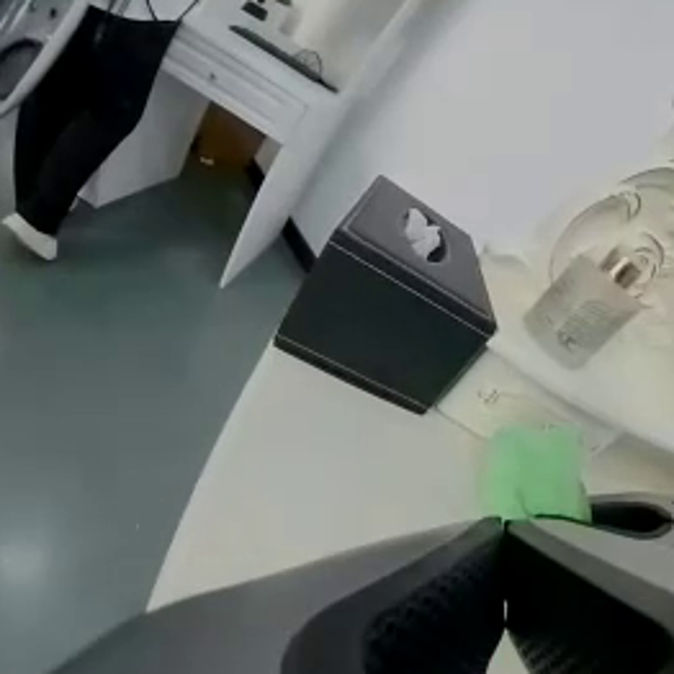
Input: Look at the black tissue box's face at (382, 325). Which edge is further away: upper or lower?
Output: lower
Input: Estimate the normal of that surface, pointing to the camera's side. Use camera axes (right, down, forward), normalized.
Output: [-0.17, 0.52, -0.84]
